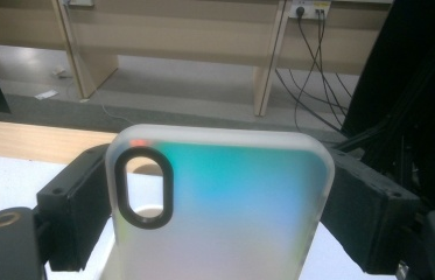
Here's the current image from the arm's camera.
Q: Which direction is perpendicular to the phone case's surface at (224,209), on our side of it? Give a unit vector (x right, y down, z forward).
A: x=0.09, y=0.39, z=-0.91
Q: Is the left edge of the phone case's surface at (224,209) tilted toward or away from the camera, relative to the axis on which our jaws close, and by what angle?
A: Away from the camera by 1 degree
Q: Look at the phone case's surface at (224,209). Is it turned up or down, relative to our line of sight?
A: Down
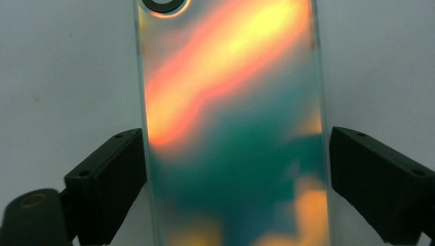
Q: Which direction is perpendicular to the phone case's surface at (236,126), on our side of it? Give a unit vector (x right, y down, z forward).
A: x=-0.01, y=0.02, z=-1.00
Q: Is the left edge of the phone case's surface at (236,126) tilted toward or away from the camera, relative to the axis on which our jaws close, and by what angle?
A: 0 degrees
